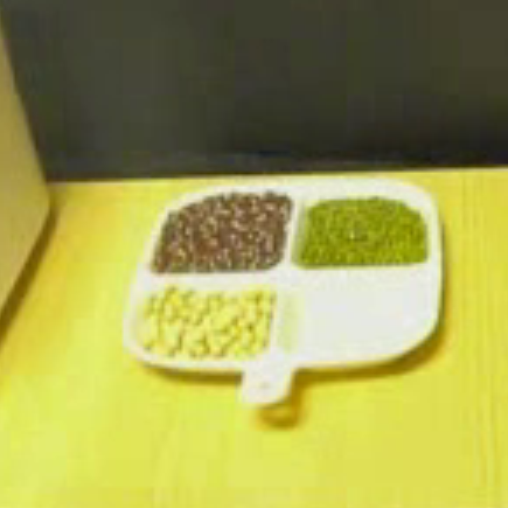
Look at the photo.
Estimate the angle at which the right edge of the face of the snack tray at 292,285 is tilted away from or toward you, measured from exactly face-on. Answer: Toward me by 10 degrees
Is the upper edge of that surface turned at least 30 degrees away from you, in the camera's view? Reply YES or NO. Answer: YES
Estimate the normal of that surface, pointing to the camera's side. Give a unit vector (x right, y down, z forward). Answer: x=-0.13, y=-0.78, z=-0.61
